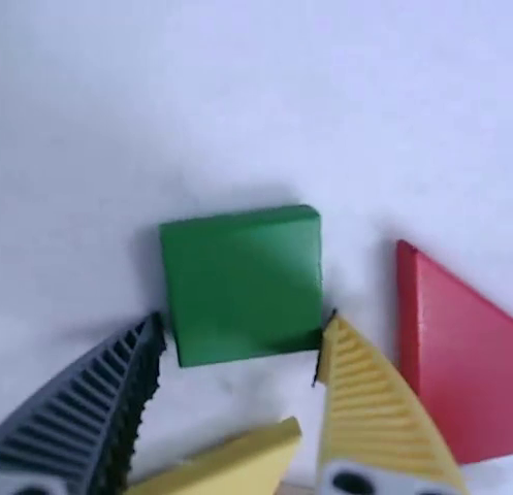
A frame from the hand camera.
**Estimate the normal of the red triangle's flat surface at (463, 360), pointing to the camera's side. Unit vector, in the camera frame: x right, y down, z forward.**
x=0.22, y=0.30, z=-0.93

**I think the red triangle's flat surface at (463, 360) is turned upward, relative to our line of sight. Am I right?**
No

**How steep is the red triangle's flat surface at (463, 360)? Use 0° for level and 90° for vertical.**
2 deg

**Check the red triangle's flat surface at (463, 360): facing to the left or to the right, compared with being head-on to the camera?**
Right

